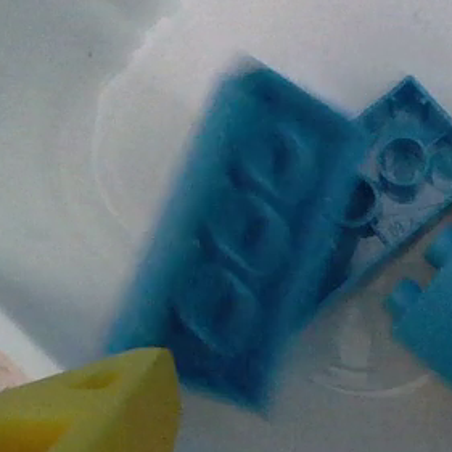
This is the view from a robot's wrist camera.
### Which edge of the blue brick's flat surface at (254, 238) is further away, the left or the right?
right

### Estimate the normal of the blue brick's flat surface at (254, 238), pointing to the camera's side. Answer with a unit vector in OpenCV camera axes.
[0.24, 0.05, -0.97]

